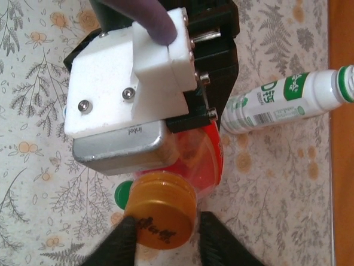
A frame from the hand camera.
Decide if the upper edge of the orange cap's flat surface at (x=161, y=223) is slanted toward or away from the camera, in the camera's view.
toward
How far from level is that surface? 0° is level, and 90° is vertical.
43 degrees
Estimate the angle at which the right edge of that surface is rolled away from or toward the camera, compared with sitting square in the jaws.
5 degrees toward
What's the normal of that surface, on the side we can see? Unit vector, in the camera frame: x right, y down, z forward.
x=-0.03, y=0.37, z=-0.93
